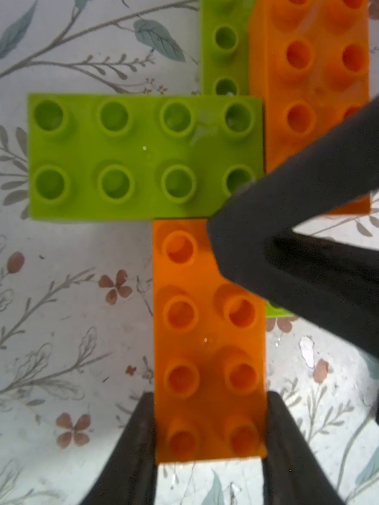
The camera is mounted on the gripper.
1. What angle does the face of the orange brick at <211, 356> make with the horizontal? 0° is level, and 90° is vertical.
2°
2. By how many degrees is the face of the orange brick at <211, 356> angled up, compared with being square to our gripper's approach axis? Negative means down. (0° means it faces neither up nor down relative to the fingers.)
29
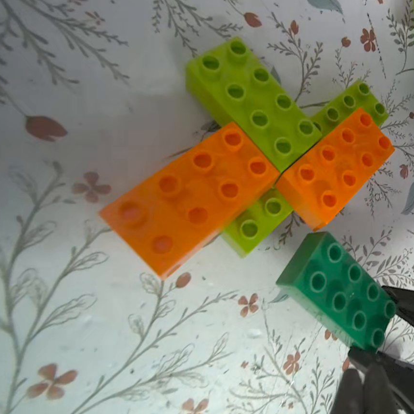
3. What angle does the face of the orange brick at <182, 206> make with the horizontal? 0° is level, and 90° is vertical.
18°
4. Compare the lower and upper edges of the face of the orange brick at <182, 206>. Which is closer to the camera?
Lower
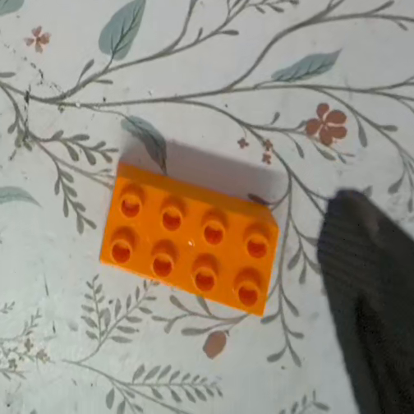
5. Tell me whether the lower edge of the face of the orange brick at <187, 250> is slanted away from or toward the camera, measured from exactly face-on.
Away
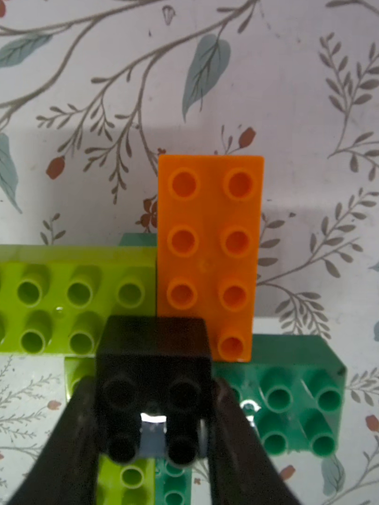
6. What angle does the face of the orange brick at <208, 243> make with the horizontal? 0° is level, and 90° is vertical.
2°
